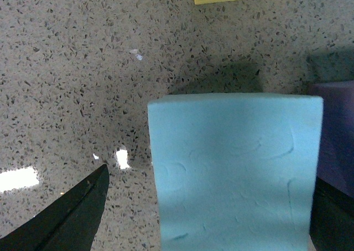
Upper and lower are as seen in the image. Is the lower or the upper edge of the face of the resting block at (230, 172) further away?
the lower edge
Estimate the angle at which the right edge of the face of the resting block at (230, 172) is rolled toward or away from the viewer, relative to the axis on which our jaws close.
toward the viewer by 5 deg
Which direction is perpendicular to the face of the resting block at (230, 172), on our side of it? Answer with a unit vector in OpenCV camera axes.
(-0.08, 0.19, -0.98)
